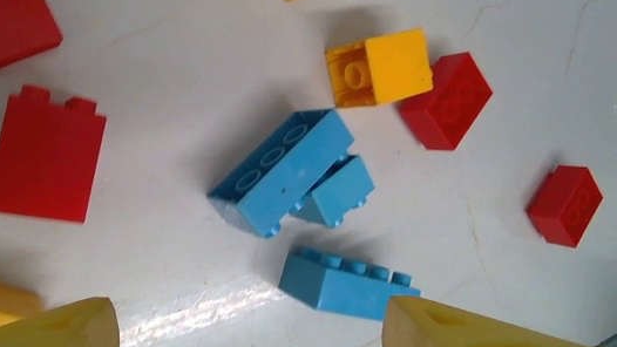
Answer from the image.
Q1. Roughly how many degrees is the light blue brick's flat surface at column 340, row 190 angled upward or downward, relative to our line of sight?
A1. 9° downward

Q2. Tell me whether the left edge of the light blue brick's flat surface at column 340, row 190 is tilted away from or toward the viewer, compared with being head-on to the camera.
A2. toward the viewer

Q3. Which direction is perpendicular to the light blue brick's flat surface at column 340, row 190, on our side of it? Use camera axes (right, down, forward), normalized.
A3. x=0.58, y=0.09, z=-0.81

